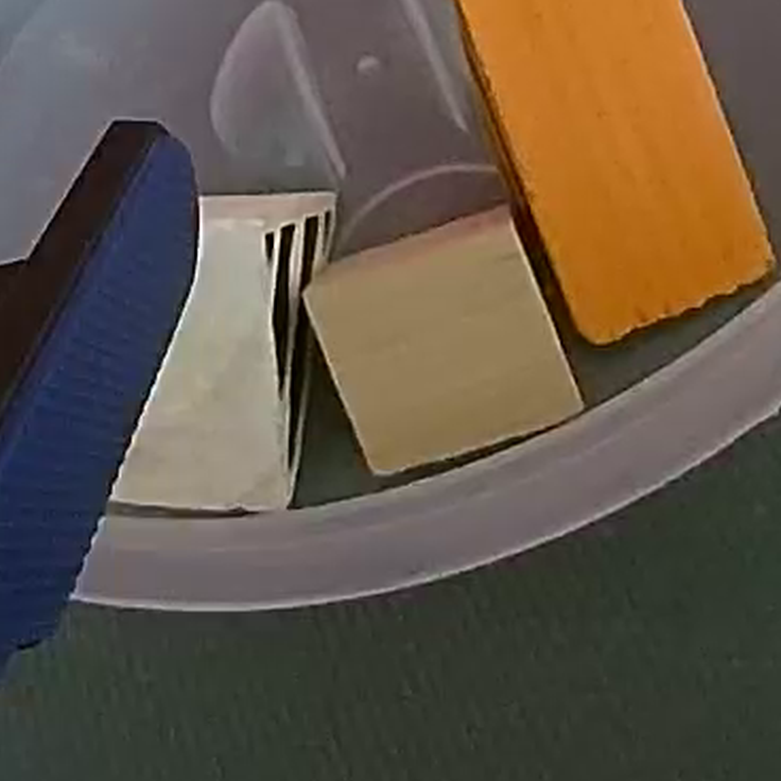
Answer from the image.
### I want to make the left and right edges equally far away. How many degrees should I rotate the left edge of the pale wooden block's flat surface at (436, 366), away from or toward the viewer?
turn it toward the viewer by 3°

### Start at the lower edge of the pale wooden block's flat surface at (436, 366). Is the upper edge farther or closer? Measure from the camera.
closer

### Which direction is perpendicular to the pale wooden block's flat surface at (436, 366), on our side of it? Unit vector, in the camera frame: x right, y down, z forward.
(-0.09, 0.23, -0.97)

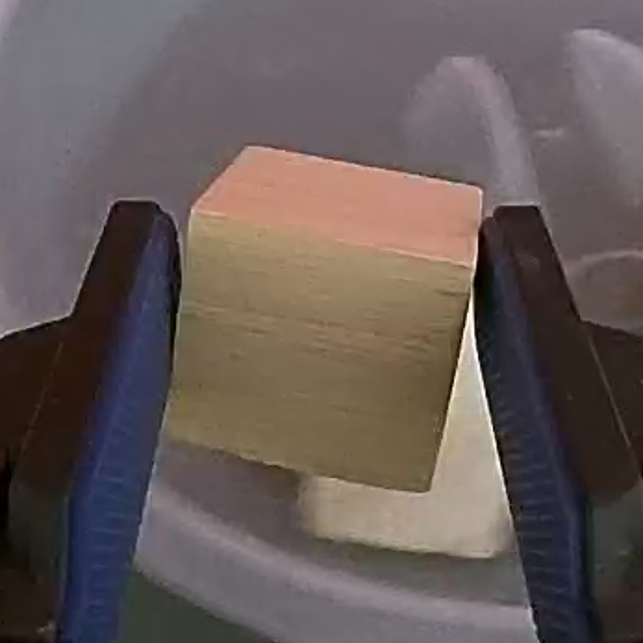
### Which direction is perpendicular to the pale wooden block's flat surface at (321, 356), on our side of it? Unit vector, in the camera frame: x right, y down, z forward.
(-0.19, 0.47, -0.86)

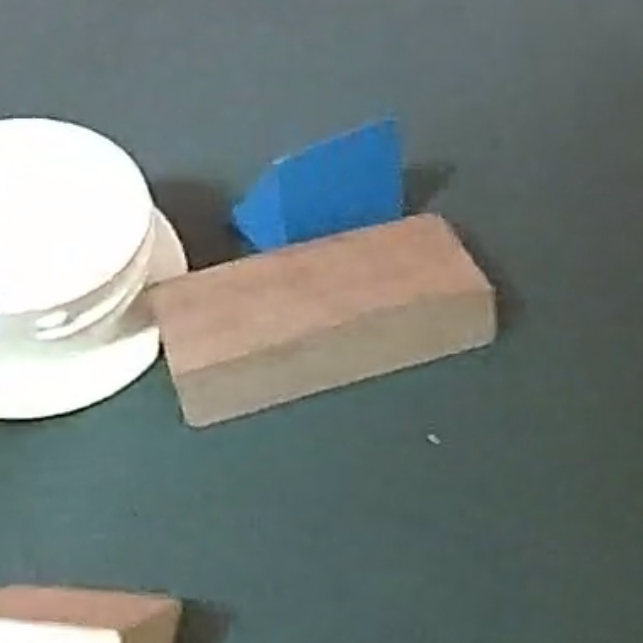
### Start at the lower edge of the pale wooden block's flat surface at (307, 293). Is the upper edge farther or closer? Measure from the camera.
farther

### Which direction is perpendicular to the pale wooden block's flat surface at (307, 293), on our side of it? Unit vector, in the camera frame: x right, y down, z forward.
(-0.08, -0.74, -0.67)

